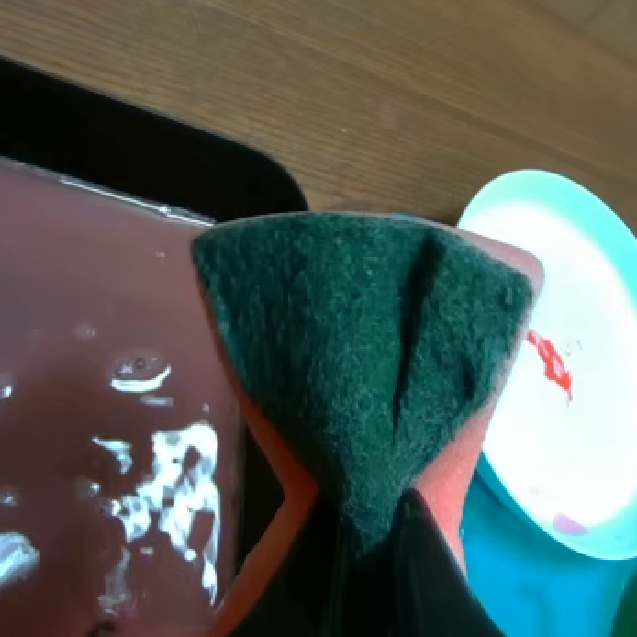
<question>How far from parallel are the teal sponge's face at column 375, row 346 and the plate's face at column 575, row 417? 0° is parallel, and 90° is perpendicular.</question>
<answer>23 degrees.</answer>
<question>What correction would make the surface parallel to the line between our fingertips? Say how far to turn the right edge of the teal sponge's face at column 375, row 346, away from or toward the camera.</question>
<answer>Turn it 10 degrees toward the camera.</answer>
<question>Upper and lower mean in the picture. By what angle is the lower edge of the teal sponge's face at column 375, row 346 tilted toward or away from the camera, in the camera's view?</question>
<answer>11 degrees toward the camera.</answer>
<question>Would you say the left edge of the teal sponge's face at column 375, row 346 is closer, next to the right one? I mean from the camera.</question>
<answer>Yep.</answer>
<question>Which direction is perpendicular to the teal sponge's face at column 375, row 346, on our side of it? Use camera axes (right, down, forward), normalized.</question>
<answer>[0.10, -0.23, -0.97]</answer>
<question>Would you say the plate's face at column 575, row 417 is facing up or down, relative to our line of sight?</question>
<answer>Up.</answer>
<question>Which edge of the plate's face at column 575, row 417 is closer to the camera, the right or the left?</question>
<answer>The left edge.</answer>
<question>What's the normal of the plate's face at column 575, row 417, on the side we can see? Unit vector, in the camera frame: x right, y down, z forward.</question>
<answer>[0.47, -0.27, -0.84]</answer>
